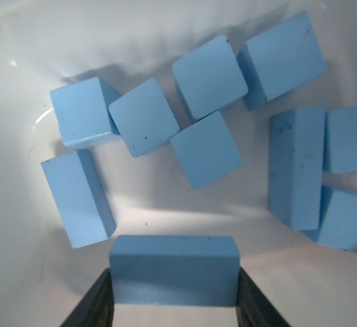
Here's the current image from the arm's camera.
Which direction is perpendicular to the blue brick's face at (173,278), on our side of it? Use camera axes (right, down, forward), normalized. x=-0.02, y=0.12, z=-0.99
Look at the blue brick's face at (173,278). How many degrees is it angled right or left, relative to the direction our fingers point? 4 degrees left
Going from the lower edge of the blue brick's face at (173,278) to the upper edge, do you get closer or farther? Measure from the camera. closer
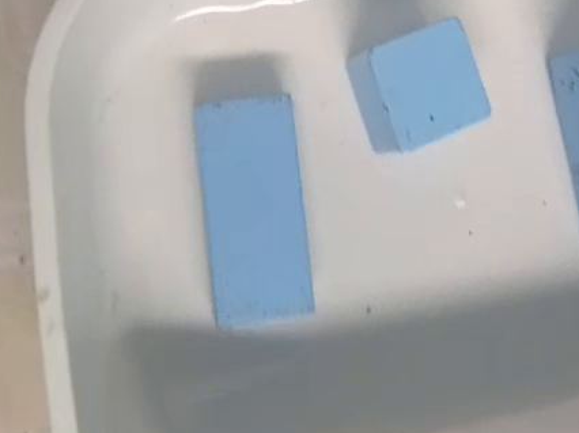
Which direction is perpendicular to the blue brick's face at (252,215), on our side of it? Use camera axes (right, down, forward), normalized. x=0.07, y=0.09, z=-0.99
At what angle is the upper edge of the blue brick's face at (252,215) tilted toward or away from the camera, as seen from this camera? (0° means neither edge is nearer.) 5 degrees toward the camera
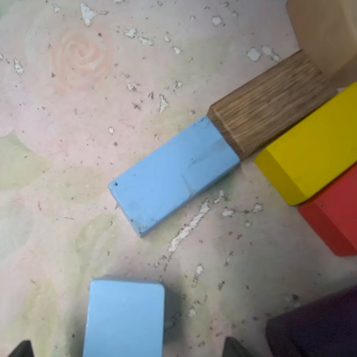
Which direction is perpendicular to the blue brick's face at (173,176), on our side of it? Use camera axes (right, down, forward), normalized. x=0.16, y=-0.31, z=-0.94
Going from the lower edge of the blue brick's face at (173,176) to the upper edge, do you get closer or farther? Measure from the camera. farther
